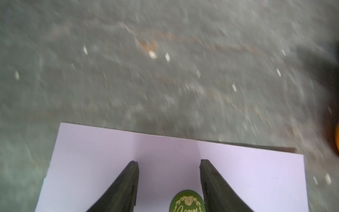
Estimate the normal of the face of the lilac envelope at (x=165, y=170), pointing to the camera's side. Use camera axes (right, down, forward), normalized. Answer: x=0.14, y=-0.11, z=-0.98
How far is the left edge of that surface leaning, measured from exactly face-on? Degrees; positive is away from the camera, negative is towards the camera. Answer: -7
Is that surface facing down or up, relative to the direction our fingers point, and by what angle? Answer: up by 35 degrees
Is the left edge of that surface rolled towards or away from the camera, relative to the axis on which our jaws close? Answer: towards the camera
